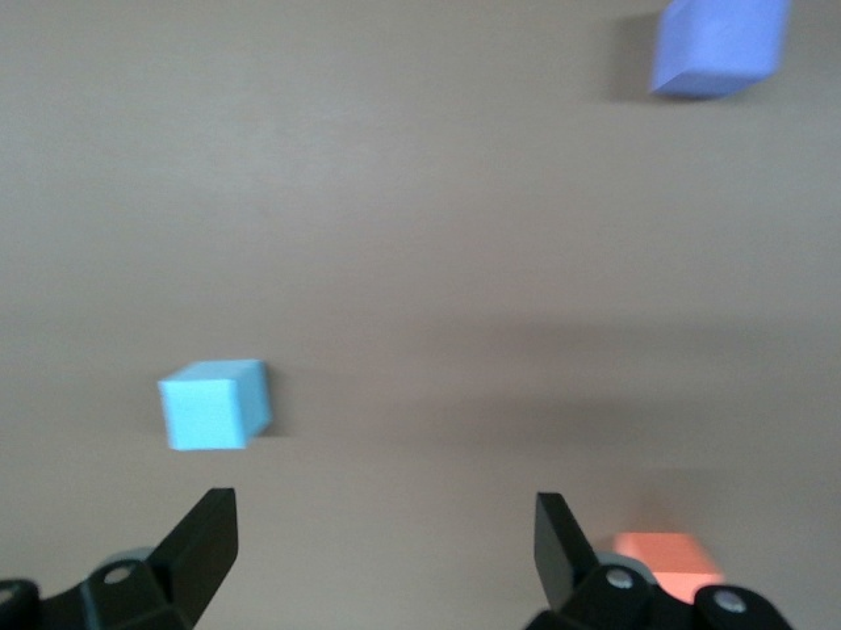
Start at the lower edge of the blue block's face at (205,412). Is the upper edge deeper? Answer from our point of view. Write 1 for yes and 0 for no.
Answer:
0
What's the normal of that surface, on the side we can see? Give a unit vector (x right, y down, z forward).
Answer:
(-0.04, 0.15, -0.99)
